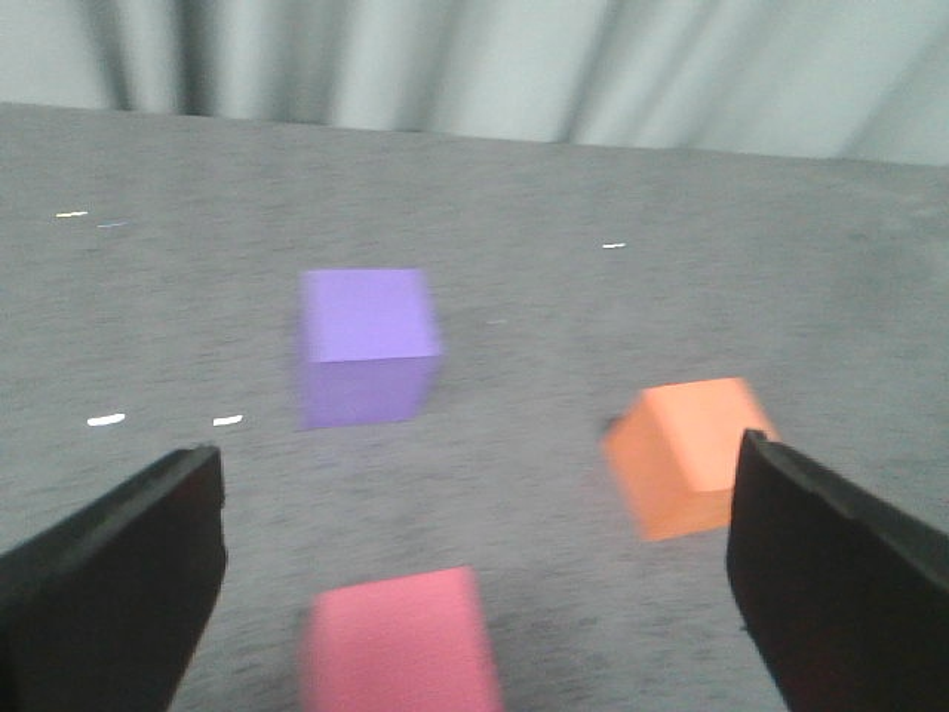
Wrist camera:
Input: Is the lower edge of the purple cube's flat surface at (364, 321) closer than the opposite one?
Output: Yes.
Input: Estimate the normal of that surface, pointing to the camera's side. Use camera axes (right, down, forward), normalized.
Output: [0.22, -0.62, -0.76]
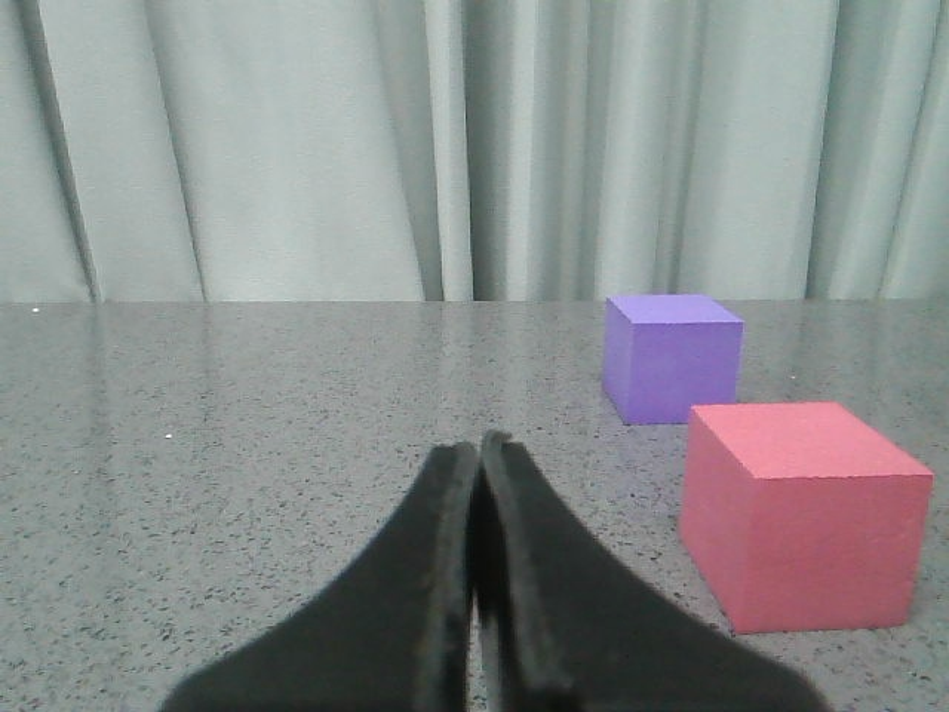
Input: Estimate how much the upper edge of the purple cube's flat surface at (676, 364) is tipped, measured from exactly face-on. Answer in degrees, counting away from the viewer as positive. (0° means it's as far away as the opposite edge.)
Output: -21
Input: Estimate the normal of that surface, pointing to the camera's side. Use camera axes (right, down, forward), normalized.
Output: [0.03, 0.34, -0.94]
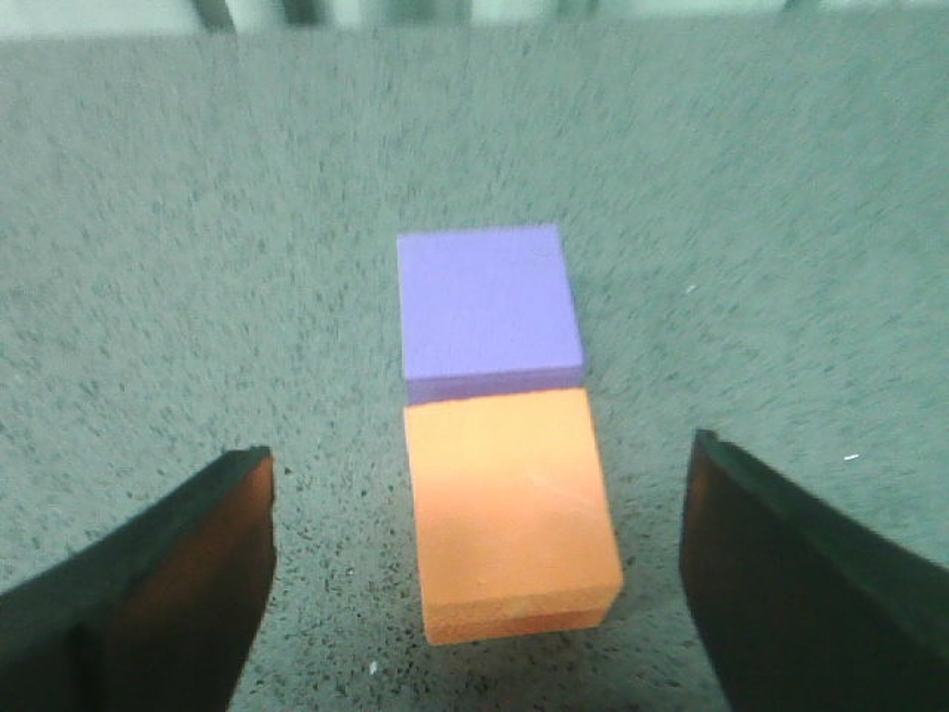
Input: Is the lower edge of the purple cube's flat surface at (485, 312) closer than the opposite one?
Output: Yes.
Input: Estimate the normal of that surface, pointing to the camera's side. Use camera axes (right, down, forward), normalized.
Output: [-0.01, -0.49, -0.87]
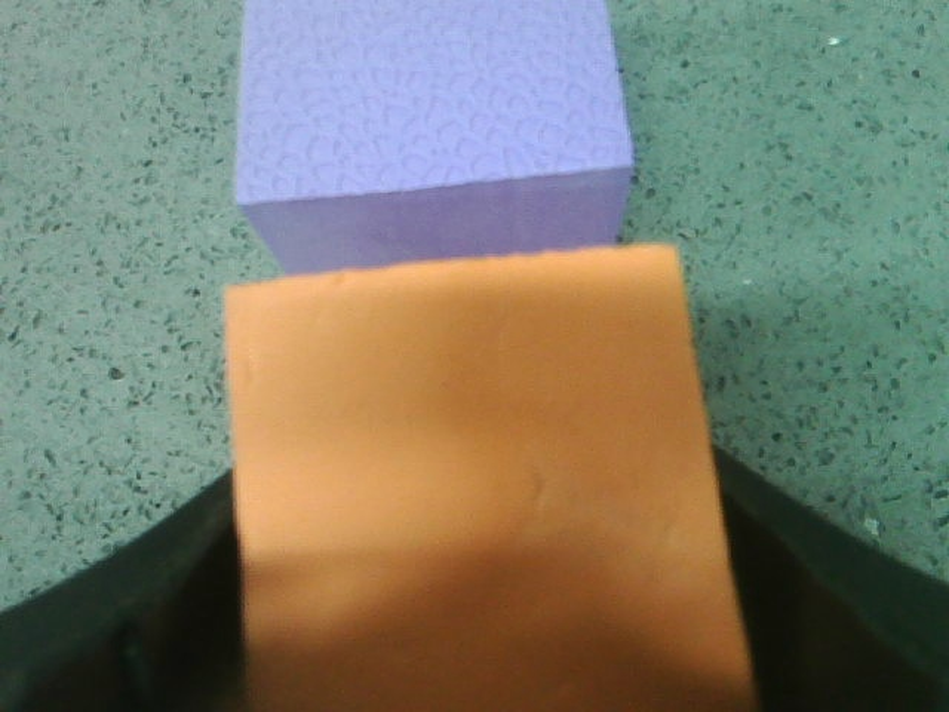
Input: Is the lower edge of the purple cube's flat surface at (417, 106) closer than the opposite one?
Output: Yes.
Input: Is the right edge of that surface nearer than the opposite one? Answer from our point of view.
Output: Yes.
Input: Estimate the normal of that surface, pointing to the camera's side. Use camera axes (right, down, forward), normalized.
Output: [-0.09, -0.34, -0.94]
